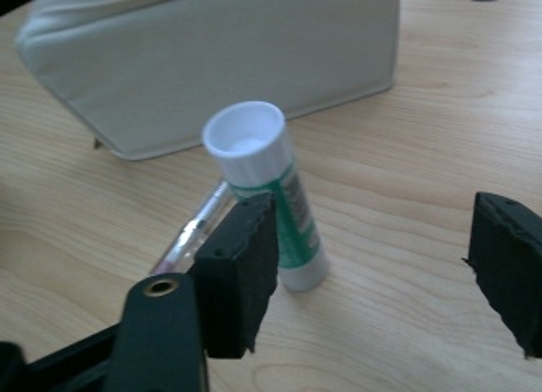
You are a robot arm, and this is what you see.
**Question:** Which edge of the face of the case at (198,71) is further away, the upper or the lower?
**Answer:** Lower.

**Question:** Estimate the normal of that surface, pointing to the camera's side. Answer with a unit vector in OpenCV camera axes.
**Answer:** (0.18, 0.82, -0.54)

